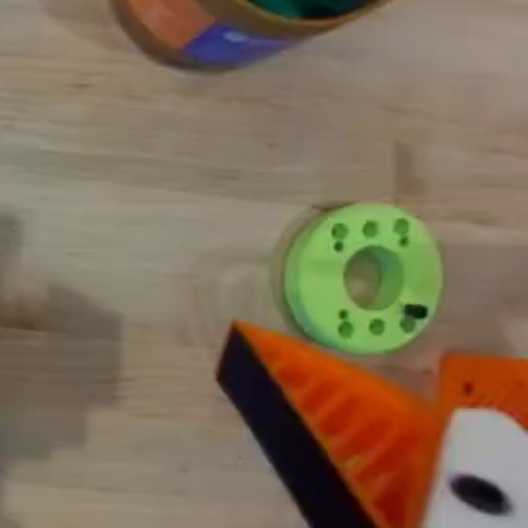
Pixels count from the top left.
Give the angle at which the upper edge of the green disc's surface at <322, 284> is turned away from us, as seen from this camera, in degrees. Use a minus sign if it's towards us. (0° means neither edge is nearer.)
2

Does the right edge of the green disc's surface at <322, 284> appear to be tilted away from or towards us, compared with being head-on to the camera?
away

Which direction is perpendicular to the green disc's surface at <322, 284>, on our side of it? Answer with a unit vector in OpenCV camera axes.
x=0.51, y=-0.05, z=-0.86

